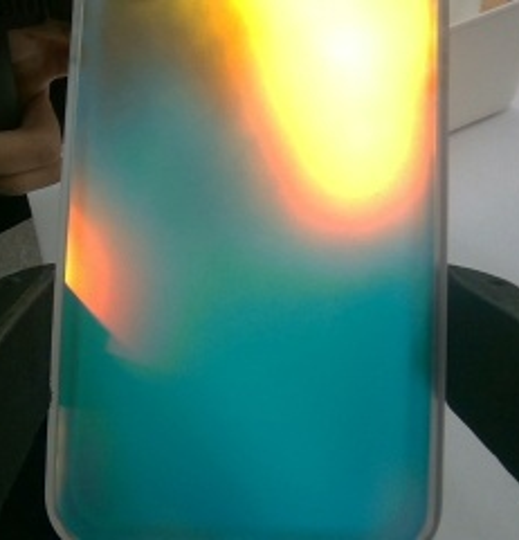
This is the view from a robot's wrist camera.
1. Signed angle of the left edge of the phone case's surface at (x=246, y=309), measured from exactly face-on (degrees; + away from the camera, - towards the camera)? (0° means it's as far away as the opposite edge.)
-6
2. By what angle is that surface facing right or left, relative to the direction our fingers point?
0 deg
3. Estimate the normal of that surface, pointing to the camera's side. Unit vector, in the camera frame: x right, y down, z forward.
x=0.13, y=-0.05, z=-0.99
